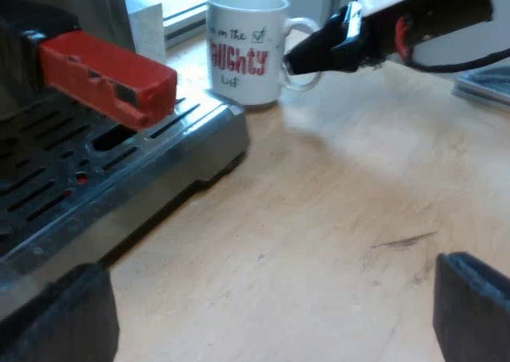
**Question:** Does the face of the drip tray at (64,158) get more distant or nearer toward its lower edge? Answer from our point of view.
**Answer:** nearer

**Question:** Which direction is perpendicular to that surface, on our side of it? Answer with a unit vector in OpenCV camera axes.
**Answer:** x=0.09, y=-0.76, z=-0.65

